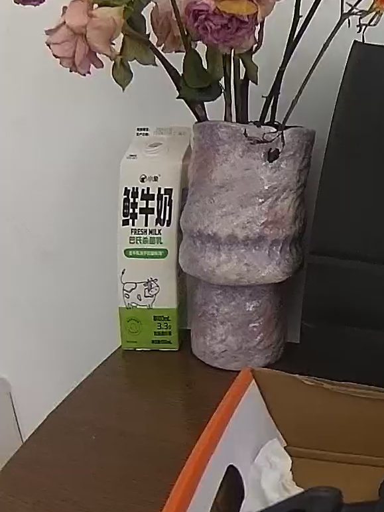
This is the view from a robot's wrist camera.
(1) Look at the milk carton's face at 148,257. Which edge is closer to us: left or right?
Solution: Right.
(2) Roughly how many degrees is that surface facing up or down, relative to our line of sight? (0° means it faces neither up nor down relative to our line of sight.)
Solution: Down by 13 degrees.
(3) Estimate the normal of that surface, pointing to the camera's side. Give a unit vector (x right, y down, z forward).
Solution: [-0.17, 0.22, -0.96]
